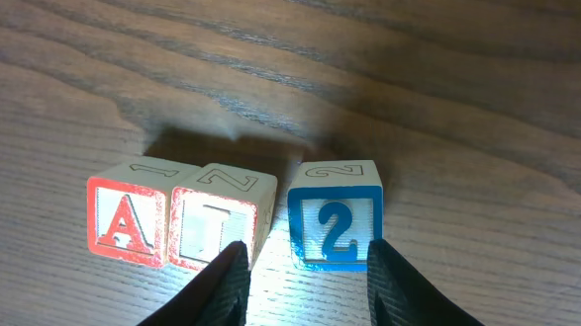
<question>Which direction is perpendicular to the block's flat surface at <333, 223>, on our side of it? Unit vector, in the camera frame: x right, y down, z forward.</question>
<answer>(-0.11, 0.14, -0.98)</answer>
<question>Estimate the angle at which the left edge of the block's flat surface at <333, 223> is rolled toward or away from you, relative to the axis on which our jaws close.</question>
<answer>Away from me by 3°.</answer>
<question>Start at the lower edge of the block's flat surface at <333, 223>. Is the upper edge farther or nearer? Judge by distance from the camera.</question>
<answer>Nearer.</answer>
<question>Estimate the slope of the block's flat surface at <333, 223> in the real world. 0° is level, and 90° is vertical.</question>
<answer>8°.</answer>
